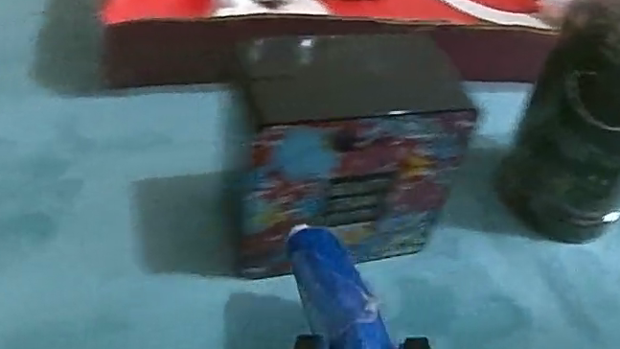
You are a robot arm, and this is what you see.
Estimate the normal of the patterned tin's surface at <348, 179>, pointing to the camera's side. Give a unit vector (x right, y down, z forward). (0.28, 0.69, -0.66)
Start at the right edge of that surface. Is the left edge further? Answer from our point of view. No
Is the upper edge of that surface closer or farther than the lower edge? Closer
